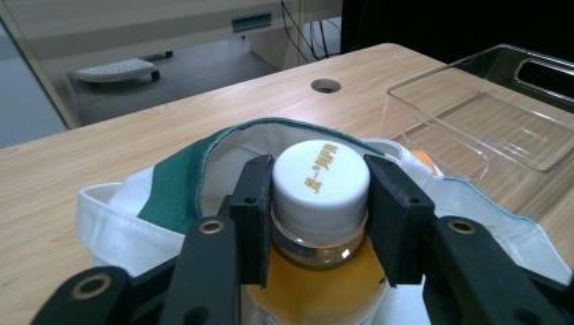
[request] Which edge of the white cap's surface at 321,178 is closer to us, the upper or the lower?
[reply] Lower.
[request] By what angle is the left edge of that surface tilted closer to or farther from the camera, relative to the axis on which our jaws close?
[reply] 1° farther.
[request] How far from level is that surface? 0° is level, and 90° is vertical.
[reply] 2°.
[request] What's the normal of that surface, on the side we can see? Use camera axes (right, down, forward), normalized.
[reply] (-0.02, -0.76, -0.64)
